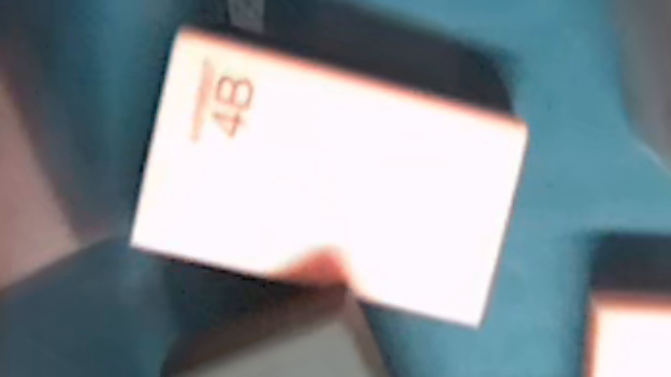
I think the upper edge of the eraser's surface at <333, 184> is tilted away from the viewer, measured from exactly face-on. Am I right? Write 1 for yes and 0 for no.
0
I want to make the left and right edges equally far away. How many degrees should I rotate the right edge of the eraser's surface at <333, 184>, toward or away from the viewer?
Turn it 1 deg toward the viewer
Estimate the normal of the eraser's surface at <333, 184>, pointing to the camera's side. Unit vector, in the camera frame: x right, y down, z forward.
x=0.02, y=0.20, z=-0.98
